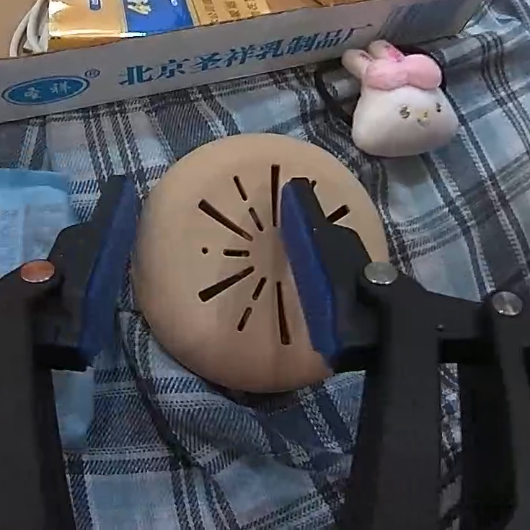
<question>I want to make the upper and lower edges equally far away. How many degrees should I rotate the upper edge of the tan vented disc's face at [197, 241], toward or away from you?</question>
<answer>Turn it 15° toward me.</answer>
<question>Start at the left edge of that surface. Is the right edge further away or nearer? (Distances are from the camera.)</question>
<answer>Further away.</answer>
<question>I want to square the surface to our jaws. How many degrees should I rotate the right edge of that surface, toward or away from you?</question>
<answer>Turn it 9° toward me.</answer>
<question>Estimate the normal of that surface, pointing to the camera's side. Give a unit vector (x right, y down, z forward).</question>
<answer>[0.29, -0.21, -0.93]</answer>
